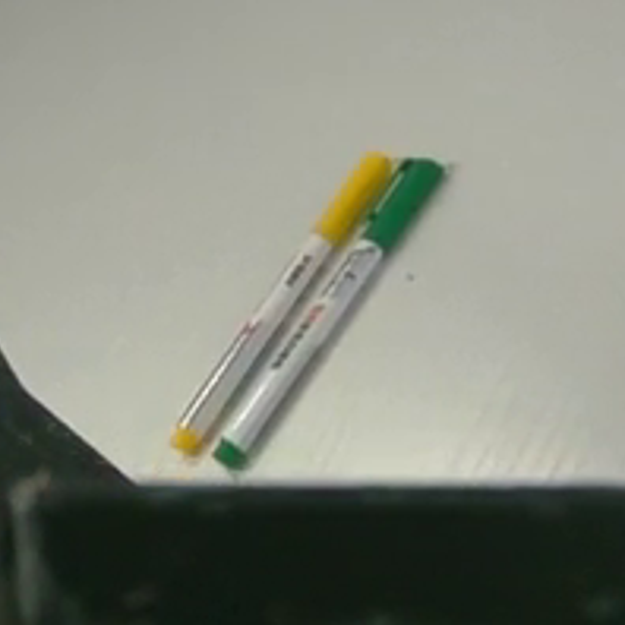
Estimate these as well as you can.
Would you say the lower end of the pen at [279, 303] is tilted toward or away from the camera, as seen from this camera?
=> Toward.
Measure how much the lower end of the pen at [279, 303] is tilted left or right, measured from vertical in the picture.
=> Left by 35 degrees.
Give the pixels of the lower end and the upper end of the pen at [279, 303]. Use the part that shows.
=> [175, 448] and [384, 154]
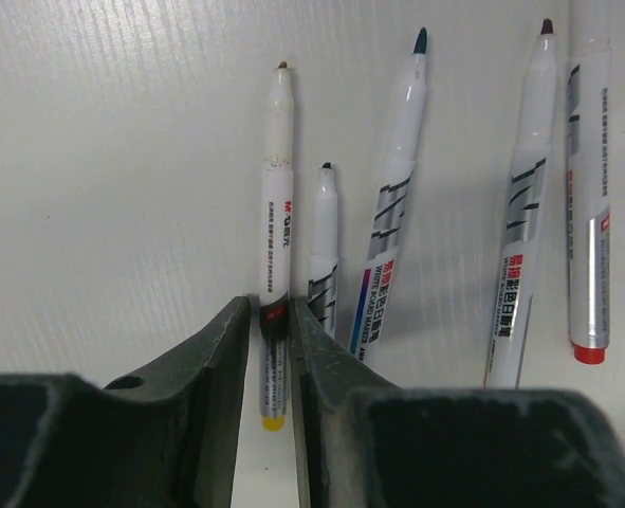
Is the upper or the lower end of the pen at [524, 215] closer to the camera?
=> Upper.
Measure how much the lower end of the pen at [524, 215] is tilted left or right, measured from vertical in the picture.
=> Left by 7 degrees.
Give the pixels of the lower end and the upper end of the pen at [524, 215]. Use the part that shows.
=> [501, 390] and [549, 19]
